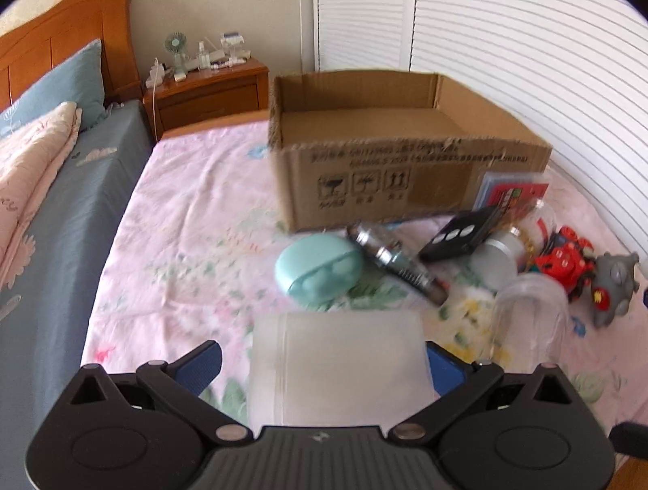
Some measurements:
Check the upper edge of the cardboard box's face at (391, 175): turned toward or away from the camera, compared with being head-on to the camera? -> toward
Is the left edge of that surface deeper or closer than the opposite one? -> closer
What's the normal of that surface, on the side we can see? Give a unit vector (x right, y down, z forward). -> (0.17, 0.70, -0.69)
